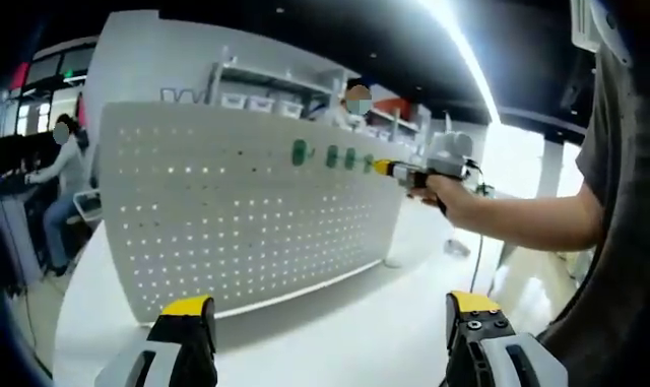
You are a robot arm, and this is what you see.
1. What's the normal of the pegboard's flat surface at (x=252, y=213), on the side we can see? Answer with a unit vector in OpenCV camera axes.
[0.63, 0.26, -0.73]
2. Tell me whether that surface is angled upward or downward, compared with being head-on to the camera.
Down.
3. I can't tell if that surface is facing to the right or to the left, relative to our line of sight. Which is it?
Right.
